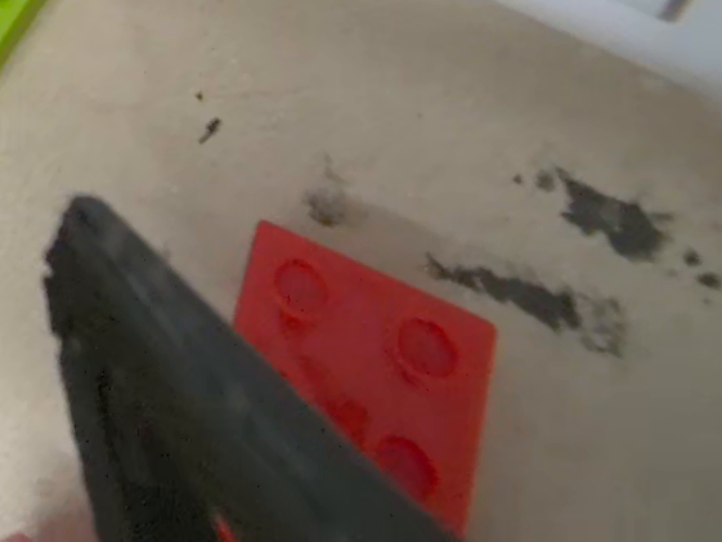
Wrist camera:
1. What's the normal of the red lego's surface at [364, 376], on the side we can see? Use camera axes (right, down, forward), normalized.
x=0.06, y=-0.15, z=-0.99
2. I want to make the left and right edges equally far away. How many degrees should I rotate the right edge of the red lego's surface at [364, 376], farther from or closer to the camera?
turn it closer to the camera by 3 degrees
